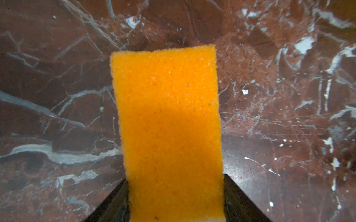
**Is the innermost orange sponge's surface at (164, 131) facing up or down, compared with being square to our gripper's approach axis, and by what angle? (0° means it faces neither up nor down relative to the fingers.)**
25° up

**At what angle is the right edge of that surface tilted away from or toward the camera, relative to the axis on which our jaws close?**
5° away from the camera

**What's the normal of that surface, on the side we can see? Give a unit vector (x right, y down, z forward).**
[0.11, 0.04, -0.99]

